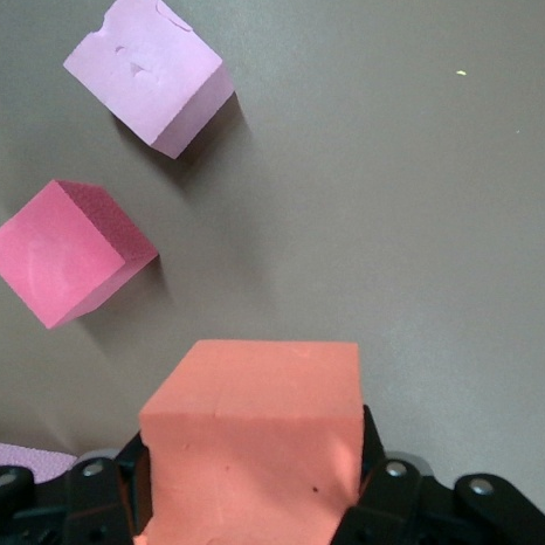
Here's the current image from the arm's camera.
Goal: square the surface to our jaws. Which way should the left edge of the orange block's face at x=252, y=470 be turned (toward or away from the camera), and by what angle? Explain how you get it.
Normal (right, down, forward): x=-0.10, y=0.14, z=-0.99
Line between the fingertips: x=1.00, y=-0.02, z=-0.05
Result: Turn it toward the camera by 3 degrees.

